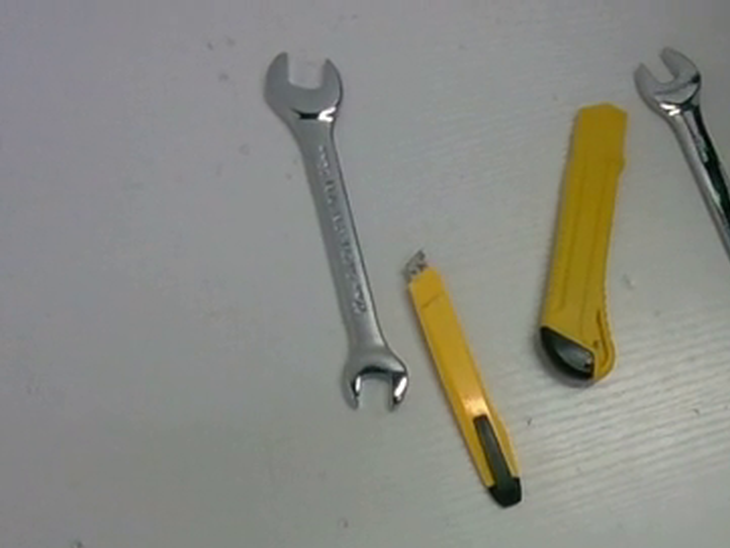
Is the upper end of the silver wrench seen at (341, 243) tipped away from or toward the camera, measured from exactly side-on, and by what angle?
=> Away by 23 deg
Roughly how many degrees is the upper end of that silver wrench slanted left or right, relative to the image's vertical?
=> Left by 14 deg
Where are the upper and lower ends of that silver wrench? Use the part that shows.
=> (292, 52) and (384, 409)
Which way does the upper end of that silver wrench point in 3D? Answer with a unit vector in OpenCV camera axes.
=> x=-0.20, y=-0.92, z=0.34
